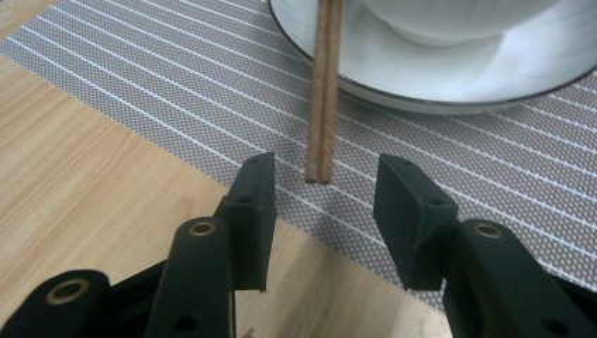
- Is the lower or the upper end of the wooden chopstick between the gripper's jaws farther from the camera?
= the upper end
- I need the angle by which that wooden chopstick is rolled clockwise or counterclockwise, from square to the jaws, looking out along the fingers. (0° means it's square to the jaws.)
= 5 degrees clockwise
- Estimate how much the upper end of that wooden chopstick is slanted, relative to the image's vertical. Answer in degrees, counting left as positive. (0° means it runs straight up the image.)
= -3
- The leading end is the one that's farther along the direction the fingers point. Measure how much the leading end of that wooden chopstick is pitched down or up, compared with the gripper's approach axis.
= 54 degrees up
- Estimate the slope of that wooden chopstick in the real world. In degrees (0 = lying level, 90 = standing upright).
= 9 degrees
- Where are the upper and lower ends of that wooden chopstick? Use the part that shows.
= <330, 0> and <320, 183>
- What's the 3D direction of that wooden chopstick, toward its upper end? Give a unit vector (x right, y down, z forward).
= x=0.08, y=-0.95, z=0.31
